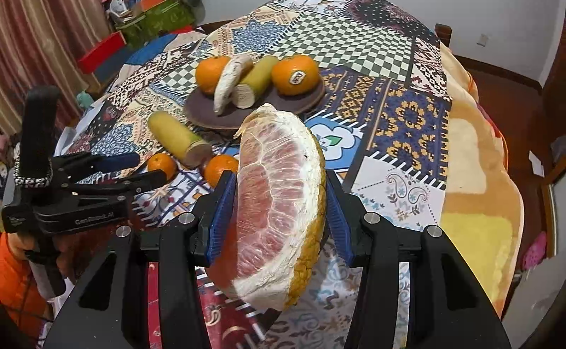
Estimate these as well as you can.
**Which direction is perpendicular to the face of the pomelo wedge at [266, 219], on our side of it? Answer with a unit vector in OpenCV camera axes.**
(-0.38, -0.40, -0.83)

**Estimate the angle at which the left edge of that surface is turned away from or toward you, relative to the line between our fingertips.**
Away by 24°

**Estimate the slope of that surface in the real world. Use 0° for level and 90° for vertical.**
18°

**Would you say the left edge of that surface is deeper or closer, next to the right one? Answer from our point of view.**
Deeper

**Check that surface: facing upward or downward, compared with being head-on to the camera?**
Up

